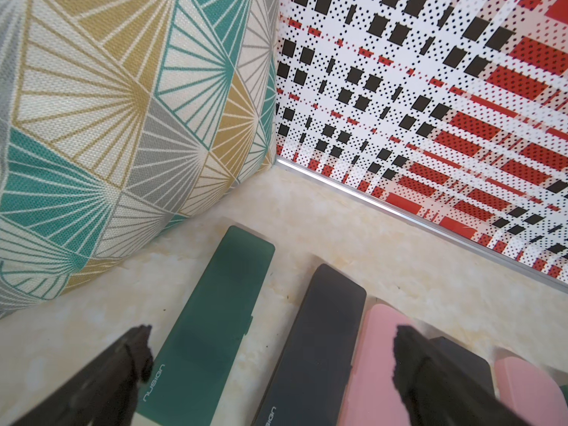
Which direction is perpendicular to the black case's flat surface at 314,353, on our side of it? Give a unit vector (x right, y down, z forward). x=0.26, y=-0.60, z=-0.76
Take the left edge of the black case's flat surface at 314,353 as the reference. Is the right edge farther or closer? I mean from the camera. Farther.
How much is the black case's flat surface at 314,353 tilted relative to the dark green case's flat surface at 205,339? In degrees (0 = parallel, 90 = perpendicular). 3 deg.
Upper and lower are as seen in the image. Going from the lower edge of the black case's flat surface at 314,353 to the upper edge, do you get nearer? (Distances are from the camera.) Nope.
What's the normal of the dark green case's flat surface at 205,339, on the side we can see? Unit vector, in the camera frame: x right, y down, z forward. x=0.31, y=-0.57, z=-0.76
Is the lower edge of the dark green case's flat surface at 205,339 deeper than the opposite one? Nope.
